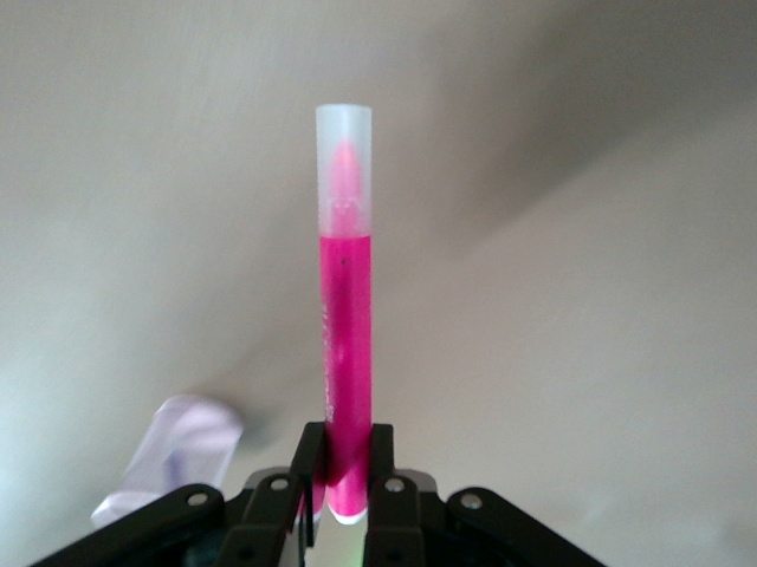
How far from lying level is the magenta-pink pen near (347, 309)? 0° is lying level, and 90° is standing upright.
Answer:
26 degrees
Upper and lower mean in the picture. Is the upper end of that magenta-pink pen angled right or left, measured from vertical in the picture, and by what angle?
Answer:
left by 1 degree
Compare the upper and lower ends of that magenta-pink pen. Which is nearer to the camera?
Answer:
upper
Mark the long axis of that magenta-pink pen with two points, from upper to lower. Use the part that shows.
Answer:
(343, 104) and (351, 523)
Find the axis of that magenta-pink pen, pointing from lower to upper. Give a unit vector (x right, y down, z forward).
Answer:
[0.00, -0.97, -0.25]
